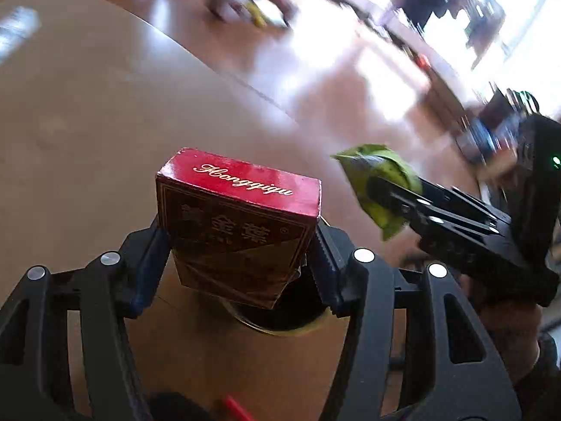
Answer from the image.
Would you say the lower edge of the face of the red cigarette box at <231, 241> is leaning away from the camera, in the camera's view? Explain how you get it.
Normal (right, down, forward): [-0.13, 0.69, -0.72]
Result: yes

